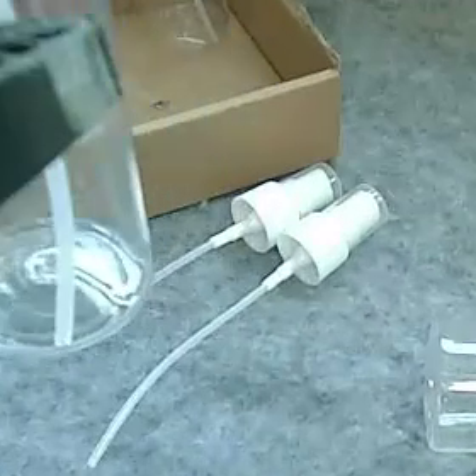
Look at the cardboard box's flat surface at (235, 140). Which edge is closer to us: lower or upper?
The upper edge
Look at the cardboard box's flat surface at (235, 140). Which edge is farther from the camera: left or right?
The right edge
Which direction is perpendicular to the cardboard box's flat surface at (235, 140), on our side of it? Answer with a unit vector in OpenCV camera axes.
(0.35, 0.66, -0.67)
